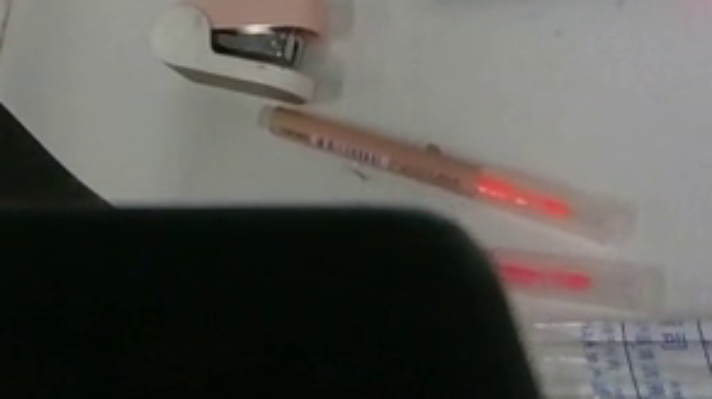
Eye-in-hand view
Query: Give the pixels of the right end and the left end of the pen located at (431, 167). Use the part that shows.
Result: (630, 227) and (263, 117)
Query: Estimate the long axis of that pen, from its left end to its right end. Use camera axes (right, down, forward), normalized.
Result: [0.92, 0.28, -0.29]
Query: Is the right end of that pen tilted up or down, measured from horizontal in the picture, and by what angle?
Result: down by 17 deg
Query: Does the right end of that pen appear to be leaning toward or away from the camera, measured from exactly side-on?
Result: toward the camera
